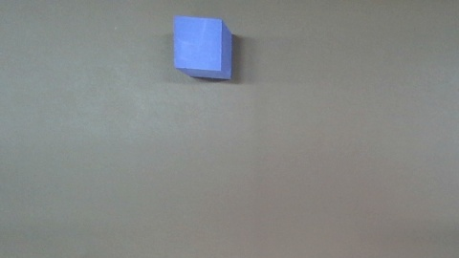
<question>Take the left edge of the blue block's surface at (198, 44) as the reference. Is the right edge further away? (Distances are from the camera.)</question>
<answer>No</answer>
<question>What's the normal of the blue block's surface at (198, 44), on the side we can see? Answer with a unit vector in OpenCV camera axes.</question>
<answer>(-0.21, -0.04, -0.98)</answer>
